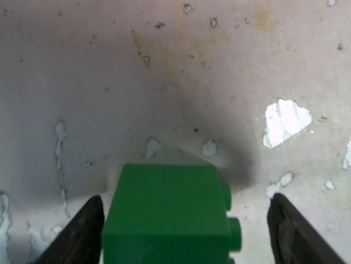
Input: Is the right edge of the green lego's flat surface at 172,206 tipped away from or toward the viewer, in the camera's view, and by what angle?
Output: Away from the viewer by 1°.
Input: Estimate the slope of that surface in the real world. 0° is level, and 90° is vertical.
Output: 89°.
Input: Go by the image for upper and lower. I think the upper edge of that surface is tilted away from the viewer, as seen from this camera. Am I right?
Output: Yep.
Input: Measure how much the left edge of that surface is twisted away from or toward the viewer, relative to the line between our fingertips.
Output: Toward the viewer by 2°.
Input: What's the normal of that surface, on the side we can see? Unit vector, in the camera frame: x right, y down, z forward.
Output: (0.02, -0.88, -0.47)
